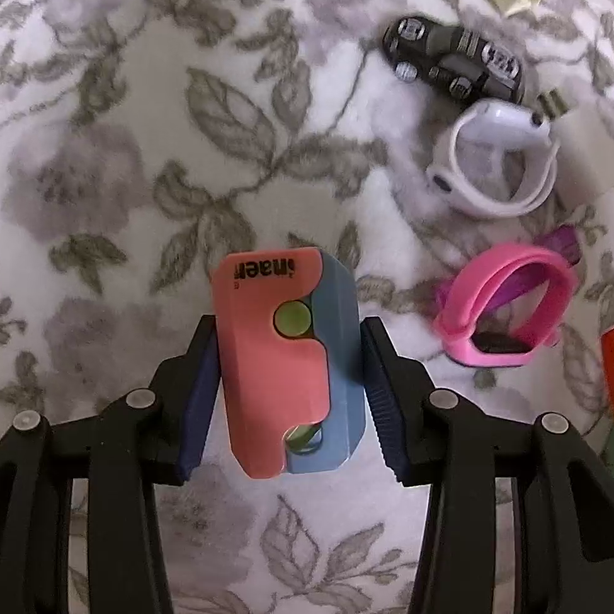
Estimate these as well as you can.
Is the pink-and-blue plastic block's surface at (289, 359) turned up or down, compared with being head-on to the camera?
down
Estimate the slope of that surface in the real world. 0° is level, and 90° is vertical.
4 deg
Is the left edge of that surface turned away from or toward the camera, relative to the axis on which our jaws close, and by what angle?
toward by 3 deg
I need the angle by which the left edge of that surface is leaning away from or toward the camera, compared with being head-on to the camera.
toward by 4 deg
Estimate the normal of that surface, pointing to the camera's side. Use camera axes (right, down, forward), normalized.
x=0.11, y=0.09, z=-0.99
